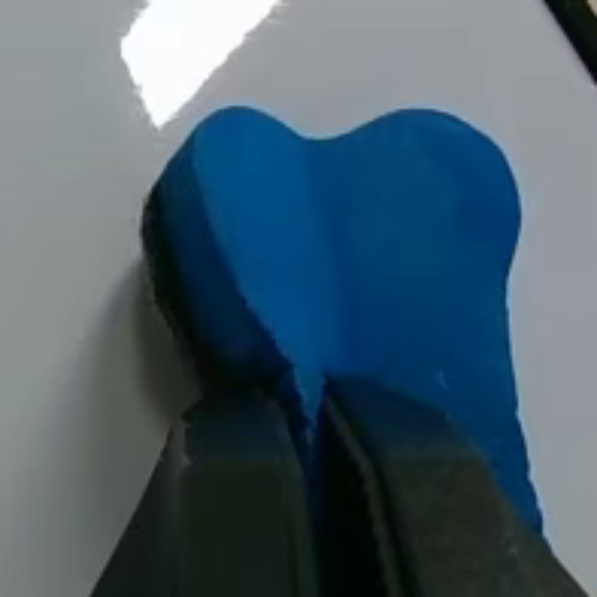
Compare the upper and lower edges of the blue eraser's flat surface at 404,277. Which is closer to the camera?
The lower edge
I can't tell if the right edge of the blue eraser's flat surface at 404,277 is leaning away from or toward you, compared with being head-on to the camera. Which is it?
Away from me
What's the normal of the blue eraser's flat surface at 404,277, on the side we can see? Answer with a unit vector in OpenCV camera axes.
x=0.30, y=-0.36, z=-0.88
